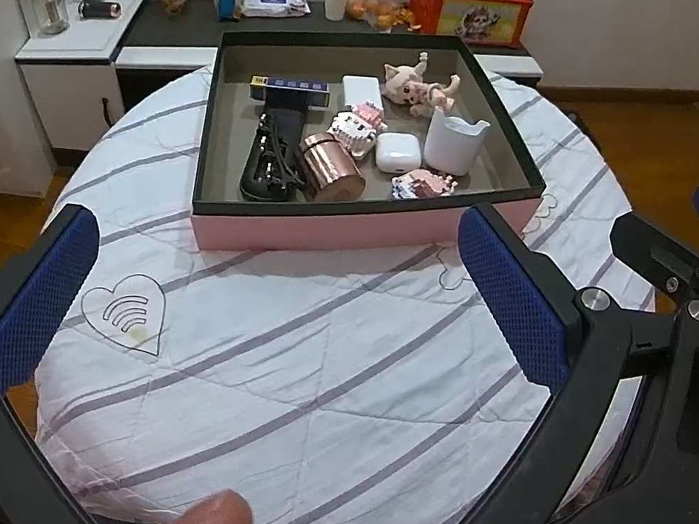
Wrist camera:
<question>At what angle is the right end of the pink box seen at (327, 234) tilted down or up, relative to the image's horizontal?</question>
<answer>2 deg up</answer>
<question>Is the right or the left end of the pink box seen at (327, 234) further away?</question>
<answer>right</answer>
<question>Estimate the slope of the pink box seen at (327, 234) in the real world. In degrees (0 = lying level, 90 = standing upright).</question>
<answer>0 deg</answer>
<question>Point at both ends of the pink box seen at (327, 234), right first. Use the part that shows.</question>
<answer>(462, 225) and (191, 233)</answer>
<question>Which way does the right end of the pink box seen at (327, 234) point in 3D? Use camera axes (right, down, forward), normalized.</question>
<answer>(0.98, -0.04, 0.18)</answer>
